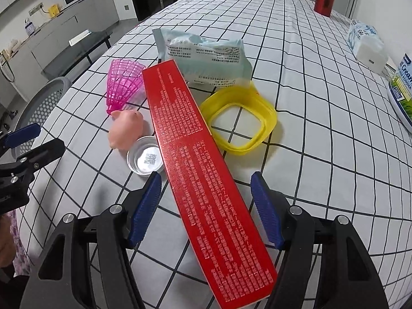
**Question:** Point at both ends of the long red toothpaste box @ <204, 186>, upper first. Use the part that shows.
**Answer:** <158, 64> and <256, 301>

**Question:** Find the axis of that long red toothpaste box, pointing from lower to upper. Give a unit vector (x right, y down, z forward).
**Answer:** [-0.37, -0.83, 0.42]

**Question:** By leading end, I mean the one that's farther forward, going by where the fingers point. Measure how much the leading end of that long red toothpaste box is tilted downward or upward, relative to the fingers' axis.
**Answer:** Up by 42 deg.

